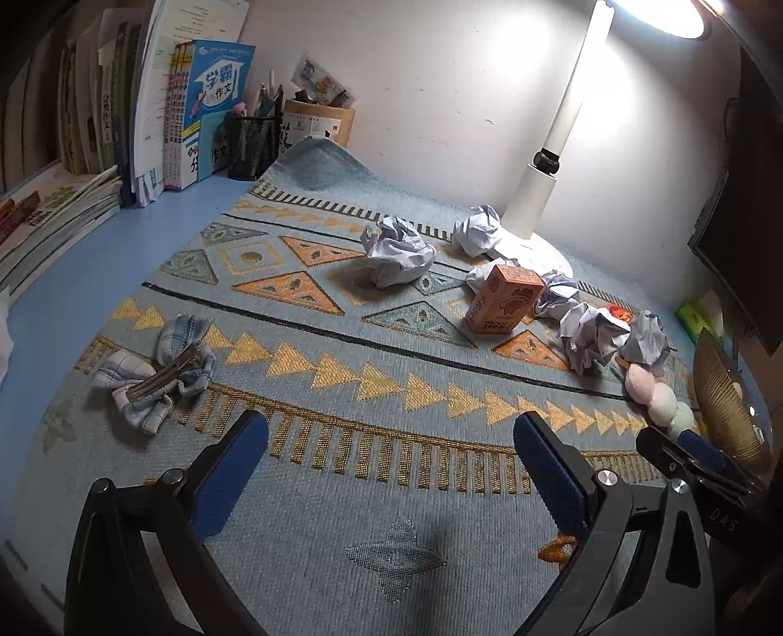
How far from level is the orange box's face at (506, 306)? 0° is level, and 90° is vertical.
87 deg

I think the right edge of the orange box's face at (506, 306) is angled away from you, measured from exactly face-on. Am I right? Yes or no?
yes

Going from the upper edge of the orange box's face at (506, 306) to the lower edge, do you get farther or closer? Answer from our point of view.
farther

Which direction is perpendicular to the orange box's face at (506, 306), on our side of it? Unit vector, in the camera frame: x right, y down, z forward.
(0.20, 0.73, -0.65)

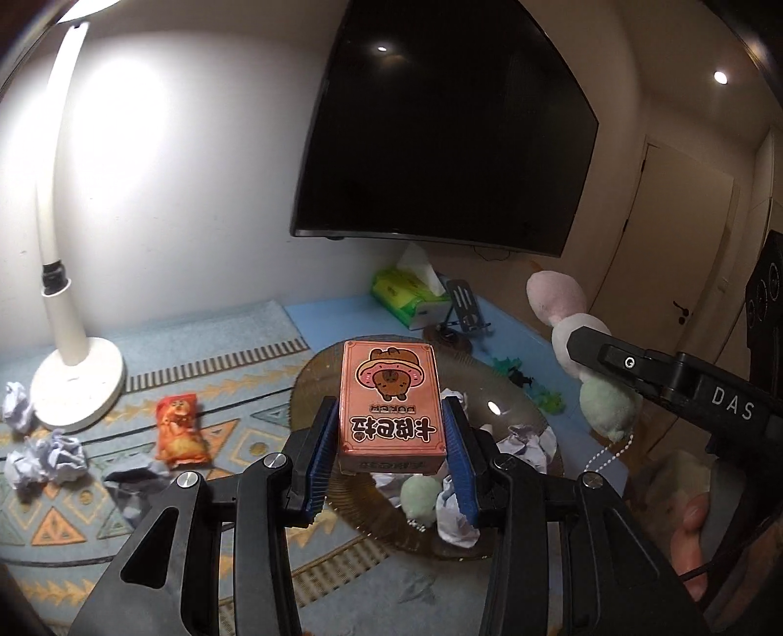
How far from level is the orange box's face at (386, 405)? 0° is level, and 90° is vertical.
16 deg

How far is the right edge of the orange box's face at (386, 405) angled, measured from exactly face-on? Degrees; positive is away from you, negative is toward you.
9

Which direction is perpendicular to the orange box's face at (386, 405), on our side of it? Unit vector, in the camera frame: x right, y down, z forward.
(0.14, -0.71, -0.69)

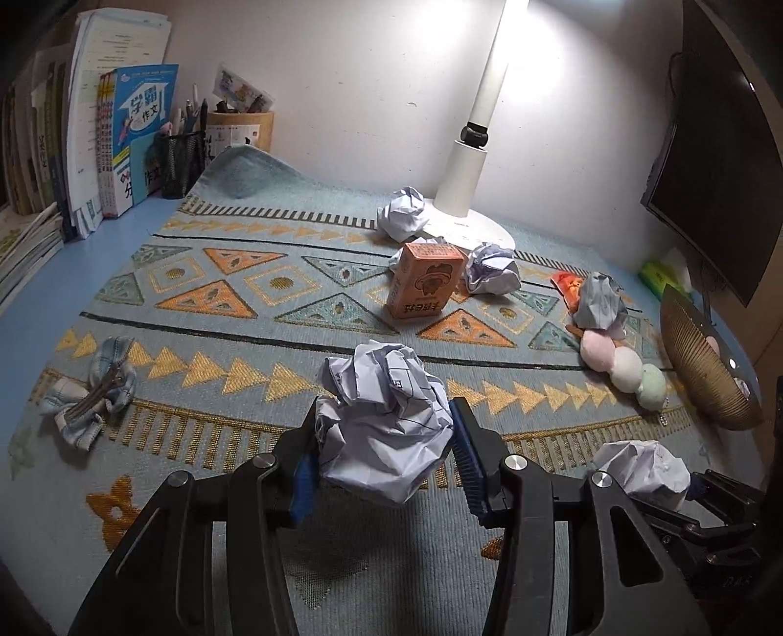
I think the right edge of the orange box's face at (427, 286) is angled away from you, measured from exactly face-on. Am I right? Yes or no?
yes

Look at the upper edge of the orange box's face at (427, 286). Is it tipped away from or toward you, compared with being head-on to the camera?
toward

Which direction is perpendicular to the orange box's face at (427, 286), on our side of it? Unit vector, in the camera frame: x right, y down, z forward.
(0.35, 0.70, -0.62)

